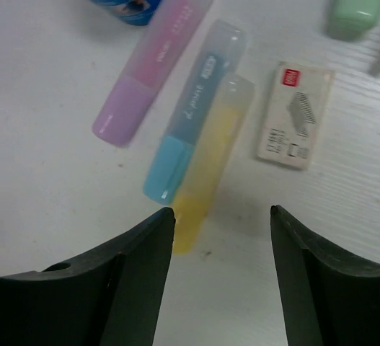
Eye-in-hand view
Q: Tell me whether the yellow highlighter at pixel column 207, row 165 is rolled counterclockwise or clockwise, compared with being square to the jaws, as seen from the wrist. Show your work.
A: Ends: upper column 242, row 77; lower column 173, row 252
Axis, lower to upper (right, down, forward): (0.34, -0.91, -0.23)
Fingers: (0.09, -0.76, 0.64)
Result: clockwise
